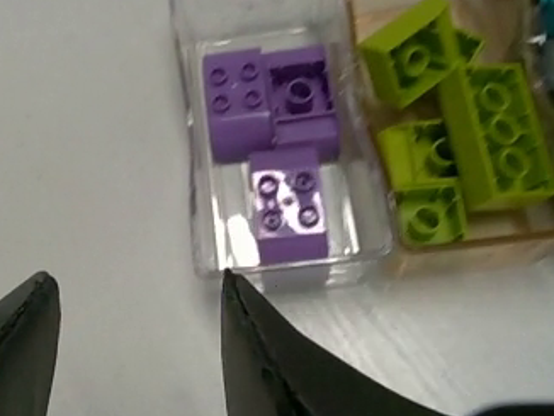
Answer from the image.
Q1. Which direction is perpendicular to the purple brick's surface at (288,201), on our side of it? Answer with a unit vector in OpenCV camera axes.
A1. (-0.05, -0.34, -0.94)

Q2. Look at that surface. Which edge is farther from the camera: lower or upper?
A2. the upper edge

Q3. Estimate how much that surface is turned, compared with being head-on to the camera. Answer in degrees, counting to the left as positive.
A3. 2

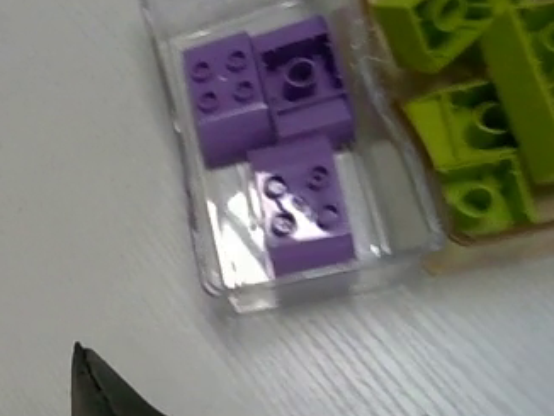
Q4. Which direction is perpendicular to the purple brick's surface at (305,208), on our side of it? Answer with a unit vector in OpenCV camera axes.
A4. (-0.10, -0.29, -0.95)

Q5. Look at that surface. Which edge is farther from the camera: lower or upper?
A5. the upper edge

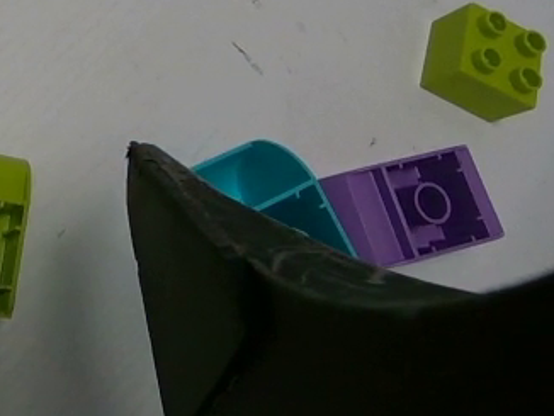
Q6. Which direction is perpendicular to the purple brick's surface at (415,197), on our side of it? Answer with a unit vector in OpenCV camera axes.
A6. (0.47, -0.17, -0.87)

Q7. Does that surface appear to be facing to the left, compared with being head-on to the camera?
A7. no

